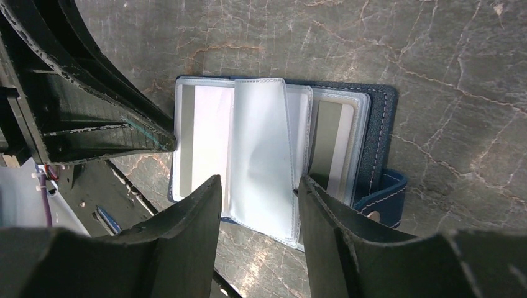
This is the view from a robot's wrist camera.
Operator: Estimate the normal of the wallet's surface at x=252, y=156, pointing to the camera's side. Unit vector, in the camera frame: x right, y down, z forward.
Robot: x=-0.57, y=0.13, z=-0.81
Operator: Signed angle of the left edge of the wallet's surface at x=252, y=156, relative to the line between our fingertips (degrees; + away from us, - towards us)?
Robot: 35
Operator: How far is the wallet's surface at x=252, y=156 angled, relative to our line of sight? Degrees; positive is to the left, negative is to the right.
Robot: 38
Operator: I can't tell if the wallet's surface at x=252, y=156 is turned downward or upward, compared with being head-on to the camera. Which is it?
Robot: Downward
